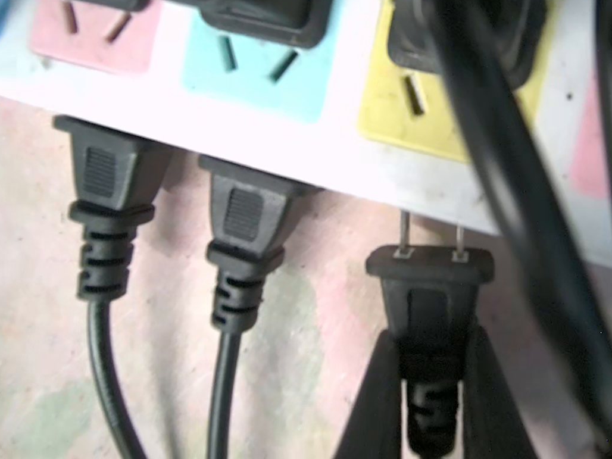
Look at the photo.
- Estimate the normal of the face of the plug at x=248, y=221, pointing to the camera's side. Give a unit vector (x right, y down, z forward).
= x=-0.39, y=0.41, z=-0.82
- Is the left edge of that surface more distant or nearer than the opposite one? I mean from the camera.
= more distant
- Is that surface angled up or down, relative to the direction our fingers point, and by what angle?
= 16 degrees up
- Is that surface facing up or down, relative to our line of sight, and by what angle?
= 27 degrees down
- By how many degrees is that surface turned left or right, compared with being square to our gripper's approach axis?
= 8 degrees left
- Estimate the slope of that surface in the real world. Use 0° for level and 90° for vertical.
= 12 degrees
